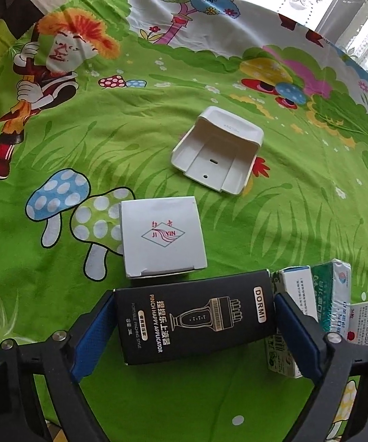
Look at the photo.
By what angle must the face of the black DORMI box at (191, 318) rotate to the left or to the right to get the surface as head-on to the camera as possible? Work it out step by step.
Normal (right, down, forward): x=0.14, y=-0.38, z=-0.92
Result: turn it 10° left
